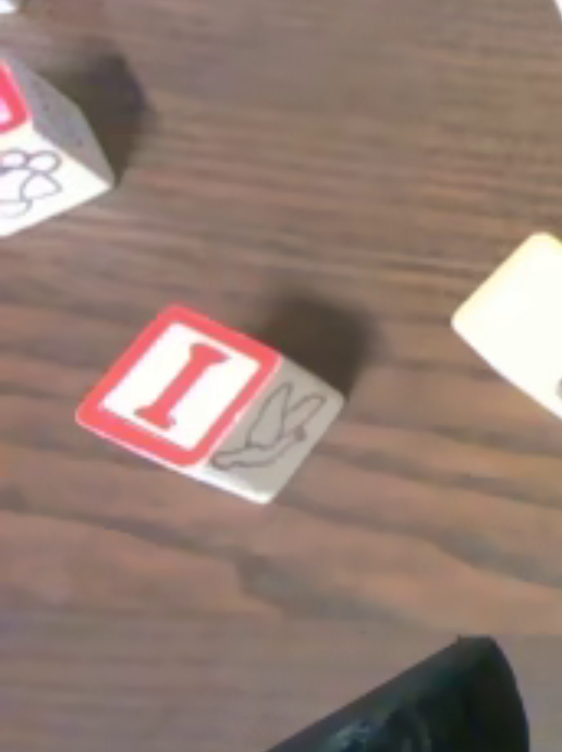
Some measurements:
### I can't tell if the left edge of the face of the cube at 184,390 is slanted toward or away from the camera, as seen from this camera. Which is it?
away

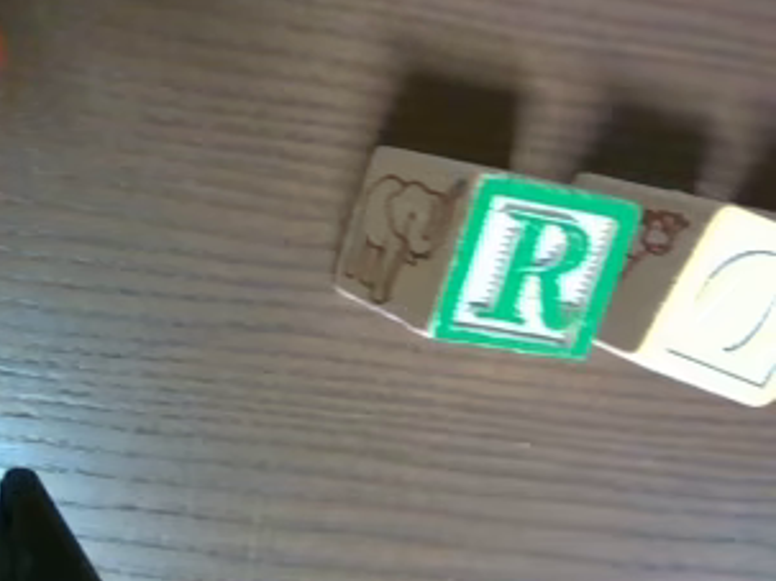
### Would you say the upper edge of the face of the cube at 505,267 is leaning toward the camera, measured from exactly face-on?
yep

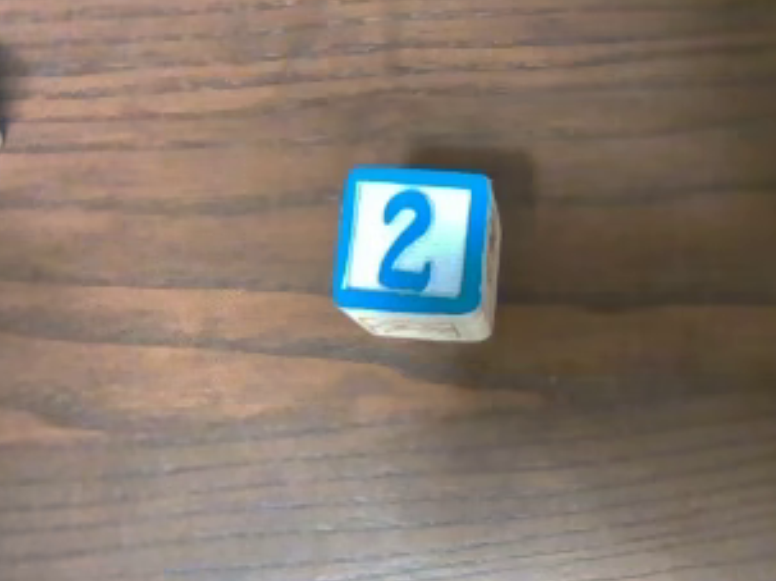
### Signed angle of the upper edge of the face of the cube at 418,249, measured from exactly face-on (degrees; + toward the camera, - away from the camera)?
-16

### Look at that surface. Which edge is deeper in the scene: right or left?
left

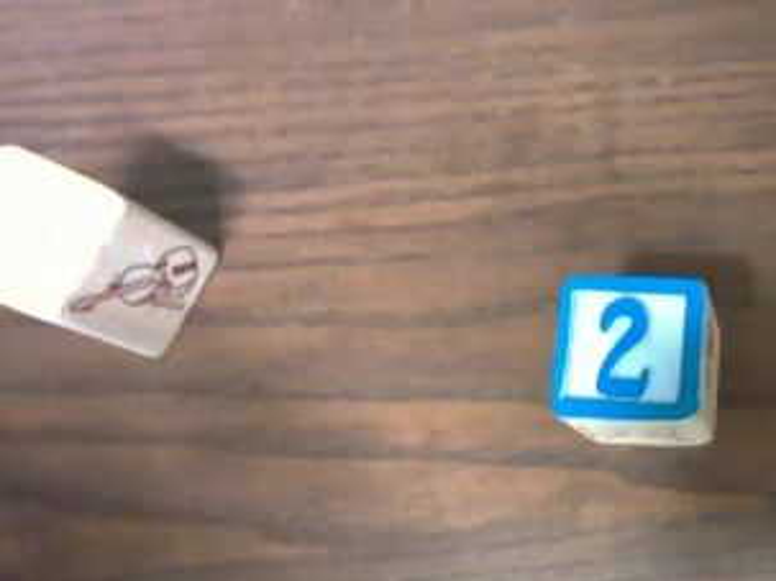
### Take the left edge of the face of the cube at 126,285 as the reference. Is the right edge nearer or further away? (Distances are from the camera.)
further away

